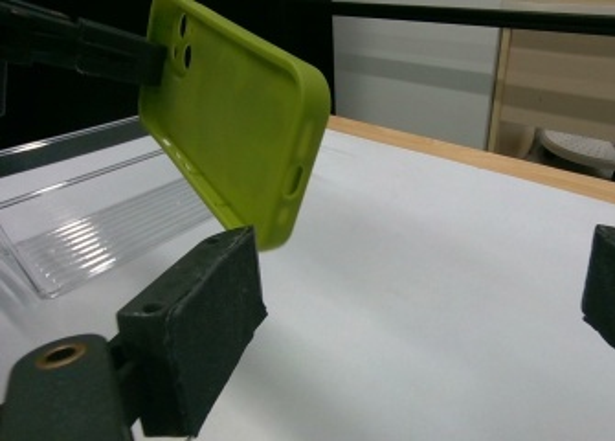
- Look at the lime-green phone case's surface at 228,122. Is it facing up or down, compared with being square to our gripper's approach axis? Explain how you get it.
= Normal (right, down, forward): x=-0.80, y=0.03, z=-0.59
Fingers: x=0.18, y=-0.31, z=0.93
Result: up
